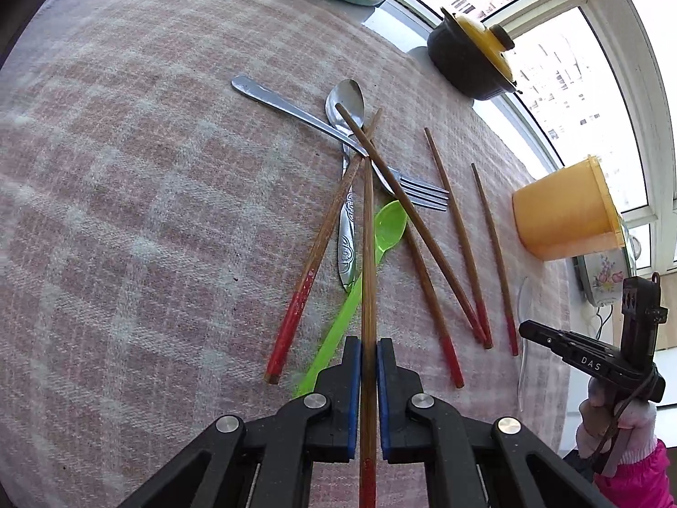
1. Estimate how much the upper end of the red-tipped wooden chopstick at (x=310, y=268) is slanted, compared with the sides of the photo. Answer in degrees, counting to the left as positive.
-21
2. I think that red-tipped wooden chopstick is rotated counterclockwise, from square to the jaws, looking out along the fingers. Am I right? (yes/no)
no
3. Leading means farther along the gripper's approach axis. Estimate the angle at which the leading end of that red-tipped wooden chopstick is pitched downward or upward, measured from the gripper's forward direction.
up by 49°
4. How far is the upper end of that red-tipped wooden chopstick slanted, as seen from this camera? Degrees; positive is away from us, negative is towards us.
27
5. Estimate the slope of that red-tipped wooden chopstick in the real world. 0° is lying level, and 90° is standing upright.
1°
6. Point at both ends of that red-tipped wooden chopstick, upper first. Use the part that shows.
(x=358, y=154) and (x=269, y=383)
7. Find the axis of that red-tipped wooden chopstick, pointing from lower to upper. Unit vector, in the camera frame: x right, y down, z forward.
x=0.30, y=-0.84, z=0.45
